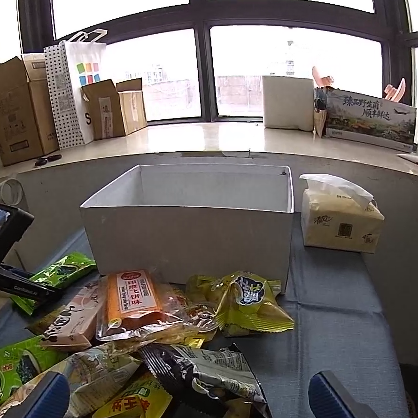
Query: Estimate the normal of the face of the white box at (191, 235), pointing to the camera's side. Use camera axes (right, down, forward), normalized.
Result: [-0.21, 0.40, -0.89]
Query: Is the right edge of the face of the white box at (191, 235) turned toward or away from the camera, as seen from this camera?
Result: toward
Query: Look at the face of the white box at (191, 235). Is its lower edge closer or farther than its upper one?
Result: farther
